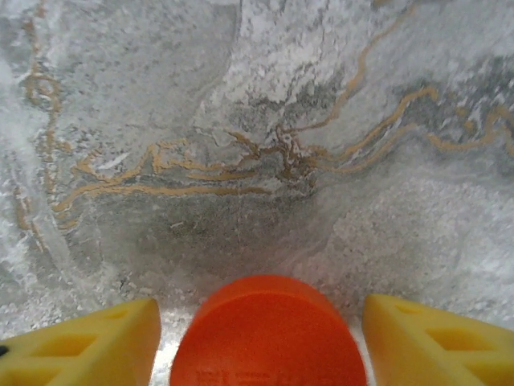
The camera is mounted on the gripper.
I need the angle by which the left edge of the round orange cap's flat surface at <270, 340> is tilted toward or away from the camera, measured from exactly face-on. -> 0 degrees
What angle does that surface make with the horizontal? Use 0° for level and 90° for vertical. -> 9 degrees
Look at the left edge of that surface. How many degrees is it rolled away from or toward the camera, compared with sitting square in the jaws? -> 1 degree away
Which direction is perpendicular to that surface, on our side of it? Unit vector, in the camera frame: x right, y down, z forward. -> (-0.03, 0.02, -1.00)
